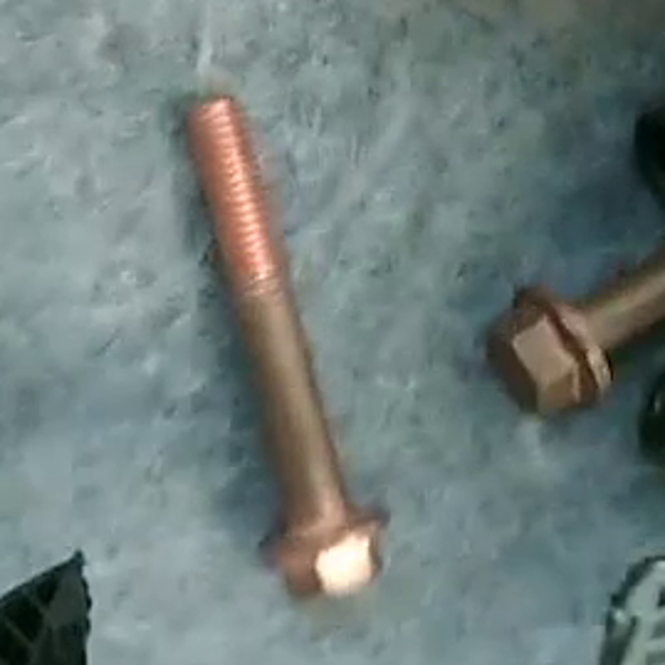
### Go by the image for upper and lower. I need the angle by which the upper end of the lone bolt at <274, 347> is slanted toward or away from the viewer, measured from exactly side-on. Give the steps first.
Ends: upper <208, 95>; lower <340, 594>
Axis, lower to upper (right, down, forward): (-0.26, -0.96, 0.05)
Result: Away from the viewer by 3 deg

